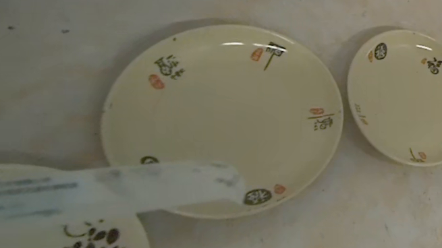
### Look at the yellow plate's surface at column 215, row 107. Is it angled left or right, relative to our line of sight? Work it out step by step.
Normal (right, down, forward): (0.34, -0.35, -0.87)
Result: right

